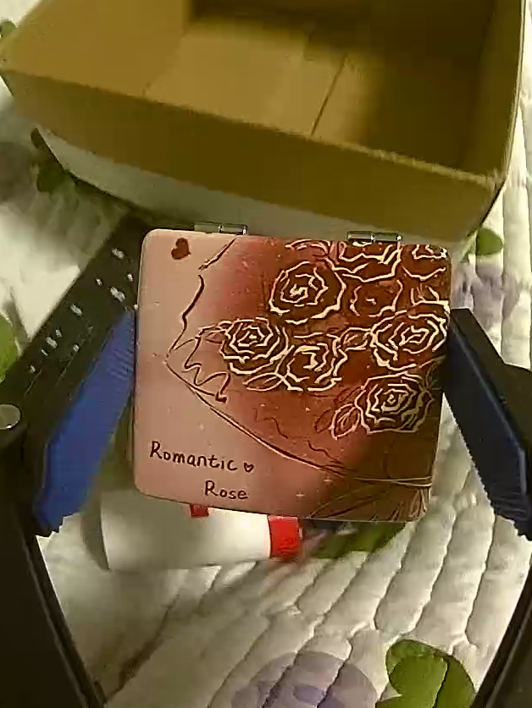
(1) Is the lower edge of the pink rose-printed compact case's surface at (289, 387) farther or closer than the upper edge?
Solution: Farther.
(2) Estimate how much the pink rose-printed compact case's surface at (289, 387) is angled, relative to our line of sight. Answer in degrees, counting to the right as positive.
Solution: -5
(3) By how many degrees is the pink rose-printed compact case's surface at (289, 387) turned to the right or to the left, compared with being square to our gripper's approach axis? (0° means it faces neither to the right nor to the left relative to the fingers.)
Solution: 6 deg left.
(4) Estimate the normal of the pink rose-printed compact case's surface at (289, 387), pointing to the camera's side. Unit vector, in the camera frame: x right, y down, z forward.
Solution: (-0.13, 0.08, -0.99)
